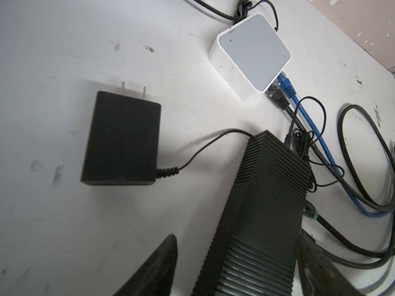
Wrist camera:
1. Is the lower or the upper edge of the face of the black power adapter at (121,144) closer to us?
The lower edge.
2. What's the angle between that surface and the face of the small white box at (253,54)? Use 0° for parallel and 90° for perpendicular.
1°.
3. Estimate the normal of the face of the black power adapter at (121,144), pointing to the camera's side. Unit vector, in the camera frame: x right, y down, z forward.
(0.33, -0.24, -0.91)
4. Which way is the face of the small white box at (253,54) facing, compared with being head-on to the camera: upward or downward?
Upward.
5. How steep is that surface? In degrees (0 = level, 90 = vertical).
0°.
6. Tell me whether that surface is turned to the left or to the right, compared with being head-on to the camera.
To the right.
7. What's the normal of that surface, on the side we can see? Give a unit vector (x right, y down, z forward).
(0.33, -0.26, -0.91)
